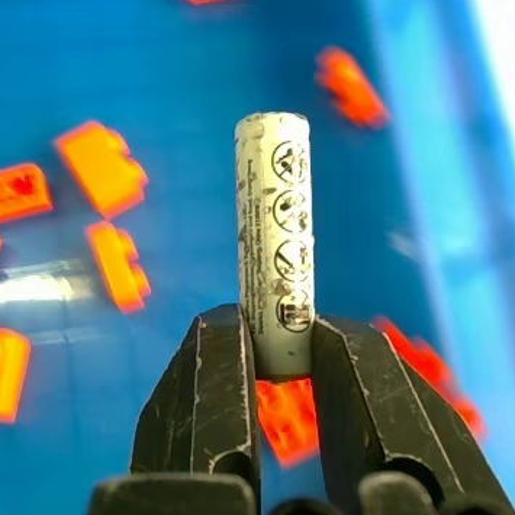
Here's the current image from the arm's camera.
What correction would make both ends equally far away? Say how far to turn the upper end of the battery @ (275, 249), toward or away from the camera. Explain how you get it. Ends: upper (272, 112); lower (278, 380)
Axis, lower to upper (right, down, forward): (-0.02, -0.99, 0.15)
Result: Turn it toward the camera by 10 degrees
